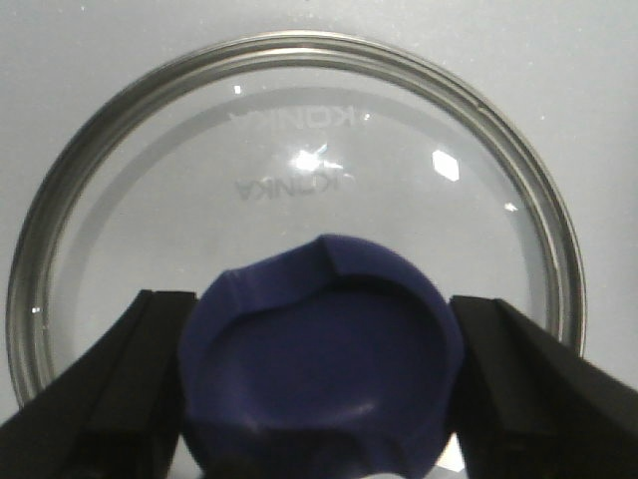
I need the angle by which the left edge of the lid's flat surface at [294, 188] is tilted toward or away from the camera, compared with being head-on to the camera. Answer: 4 degrees away.
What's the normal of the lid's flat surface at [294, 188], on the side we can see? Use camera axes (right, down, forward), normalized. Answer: [-0.01, 0.09, -1.00]
